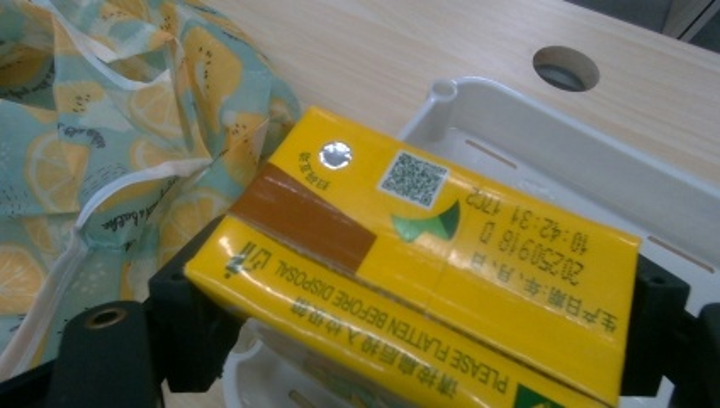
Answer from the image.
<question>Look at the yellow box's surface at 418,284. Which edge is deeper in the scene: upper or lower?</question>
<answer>The upper edge.</answer>
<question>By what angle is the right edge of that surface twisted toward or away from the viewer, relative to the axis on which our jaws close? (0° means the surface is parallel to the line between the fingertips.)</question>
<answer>0 degrees.</answer>
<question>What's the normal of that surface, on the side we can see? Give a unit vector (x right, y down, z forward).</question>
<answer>x=0.01, y=-0.47, z=-0.88</answer>
